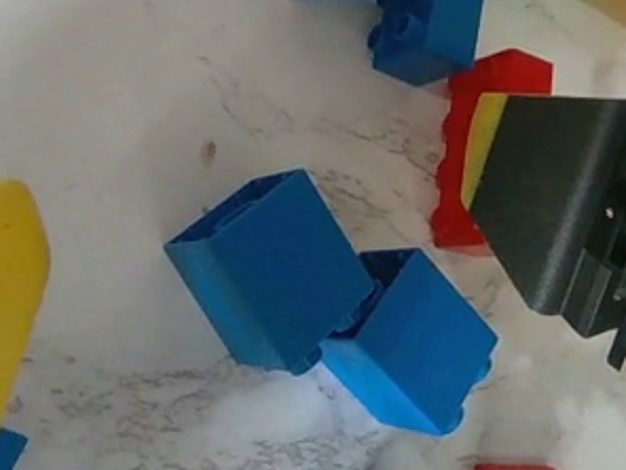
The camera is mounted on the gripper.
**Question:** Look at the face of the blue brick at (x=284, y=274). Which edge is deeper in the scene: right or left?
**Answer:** the right edge

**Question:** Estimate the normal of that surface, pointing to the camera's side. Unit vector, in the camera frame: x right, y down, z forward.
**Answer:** (0.46, -0.03, -0.89)

